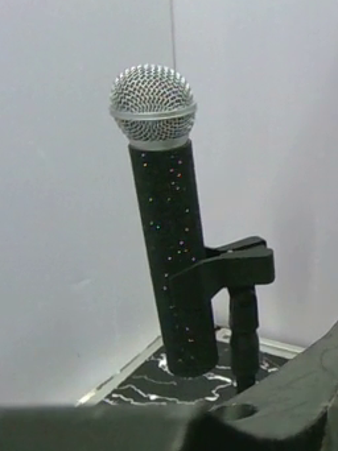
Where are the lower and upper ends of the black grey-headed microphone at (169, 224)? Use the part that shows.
(189, 377) and (150, 65)
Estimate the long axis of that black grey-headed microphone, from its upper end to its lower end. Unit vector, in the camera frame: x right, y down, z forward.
[0.10, 0.92, 0.38]
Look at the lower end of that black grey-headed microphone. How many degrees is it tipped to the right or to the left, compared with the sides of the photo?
to the right by 7 degrees
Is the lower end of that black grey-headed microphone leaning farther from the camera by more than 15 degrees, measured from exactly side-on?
yes
